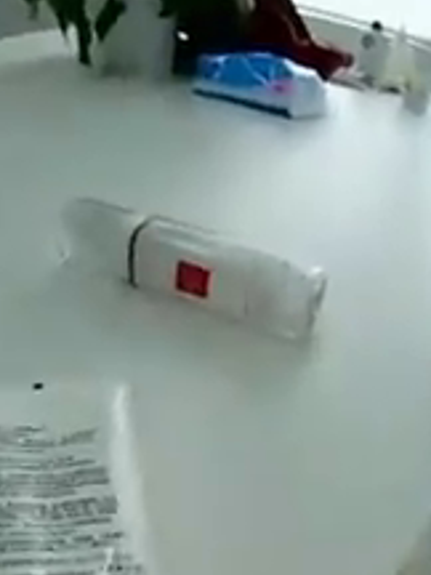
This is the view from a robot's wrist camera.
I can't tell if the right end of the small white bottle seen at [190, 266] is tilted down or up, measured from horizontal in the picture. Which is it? Down.
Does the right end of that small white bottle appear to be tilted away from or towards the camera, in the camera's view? Towards.
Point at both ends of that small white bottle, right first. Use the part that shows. [318, 313] and [59, 228]
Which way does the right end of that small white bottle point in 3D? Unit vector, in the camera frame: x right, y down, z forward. [0.91, 0.31, -0.27]
